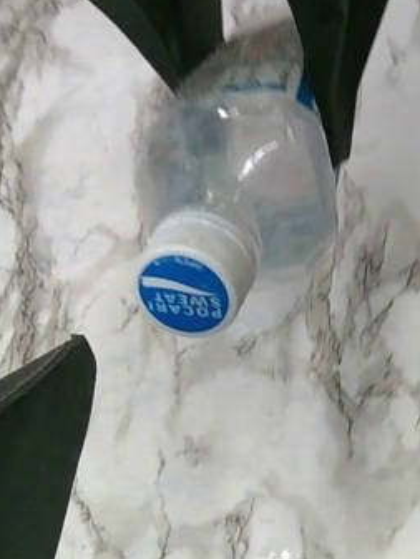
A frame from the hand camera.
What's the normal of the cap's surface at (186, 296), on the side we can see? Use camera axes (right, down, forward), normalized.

x=-0.30, y=0.50, z=-0.81

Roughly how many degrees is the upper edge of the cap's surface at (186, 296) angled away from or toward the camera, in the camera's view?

toward by 34°

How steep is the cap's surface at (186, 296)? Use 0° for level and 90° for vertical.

50°

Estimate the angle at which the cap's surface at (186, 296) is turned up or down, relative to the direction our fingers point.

up by 19°

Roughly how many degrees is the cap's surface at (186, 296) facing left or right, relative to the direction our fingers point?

left by 12°

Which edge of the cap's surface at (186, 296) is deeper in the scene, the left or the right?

left

